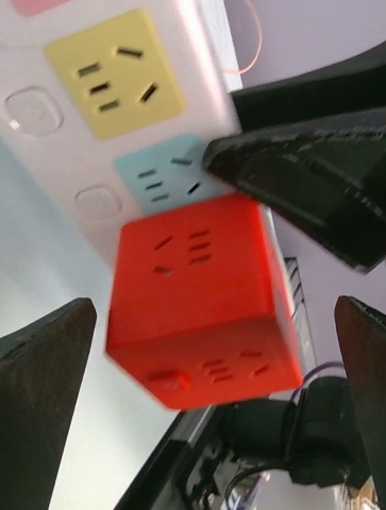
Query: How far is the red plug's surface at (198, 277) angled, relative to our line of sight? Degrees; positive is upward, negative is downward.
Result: 34
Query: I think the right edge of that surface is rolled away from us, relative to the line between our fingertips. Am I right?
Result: no
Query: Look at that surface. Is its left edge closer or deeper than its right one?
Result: deeper
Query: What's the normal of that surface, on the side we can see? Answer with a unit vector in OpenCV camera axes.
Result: (-0.32, -0.58, -0.75)
